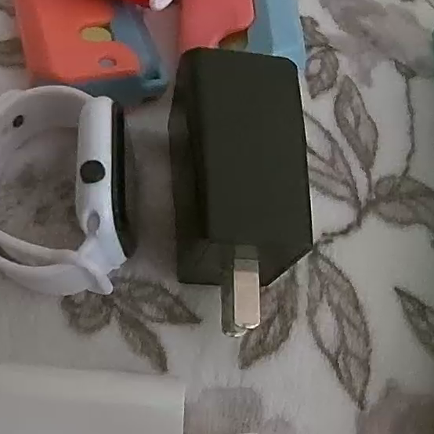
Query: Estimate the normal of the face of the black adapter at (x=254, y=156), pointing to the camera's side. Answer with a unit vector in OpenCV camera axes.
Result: x=0.23, y=-0.33, z=-0.92
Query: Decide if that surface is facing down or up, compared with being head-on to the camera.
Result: up
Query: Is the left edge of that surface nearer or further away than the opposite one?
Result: nearer
